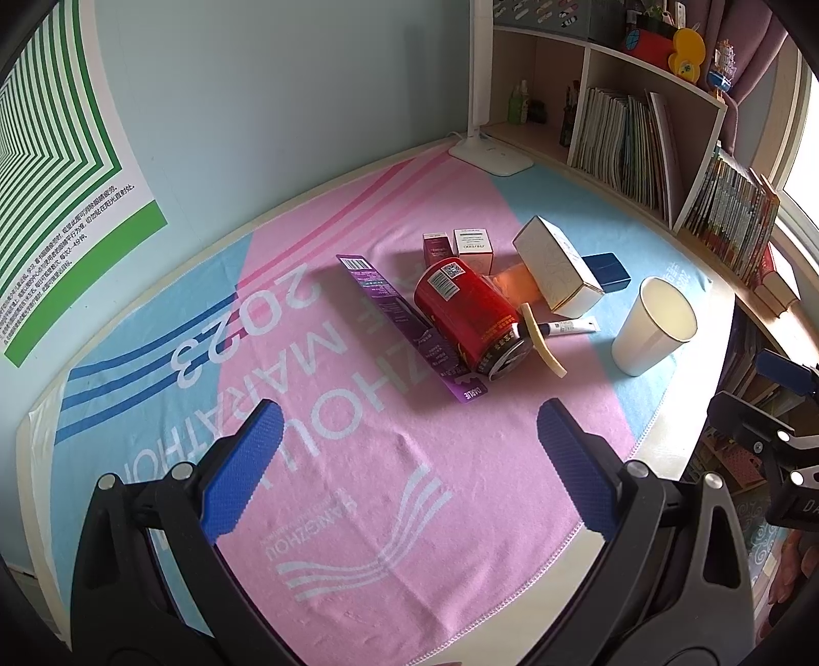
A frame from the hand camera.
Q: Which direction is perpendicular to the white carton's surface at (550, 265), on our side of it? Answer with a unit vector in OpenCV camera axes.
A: x=-0.86, y=-0.14, z=-0.48
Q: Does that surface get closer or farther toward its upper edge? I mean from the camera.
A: farther
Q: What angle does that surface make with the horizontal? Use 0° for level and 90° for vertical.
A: 58°
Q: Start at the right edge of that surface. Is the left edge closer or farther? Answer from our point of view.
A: farther
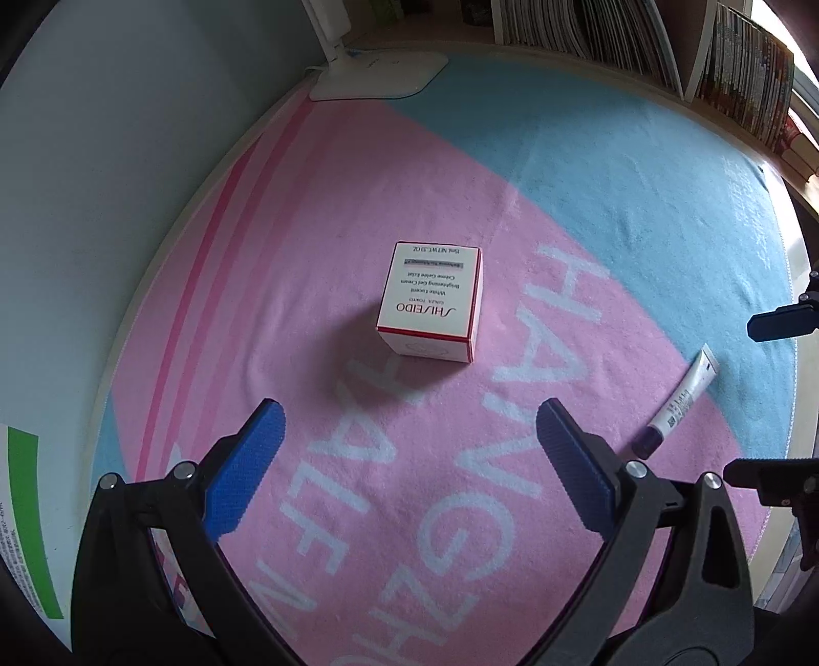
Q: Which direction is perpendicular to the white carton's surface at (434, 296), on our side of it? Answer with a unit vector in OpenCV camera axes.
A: x=-0.21, y=-0.31, z=-0.93
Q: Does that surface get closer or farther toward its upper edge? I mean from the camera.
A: farther
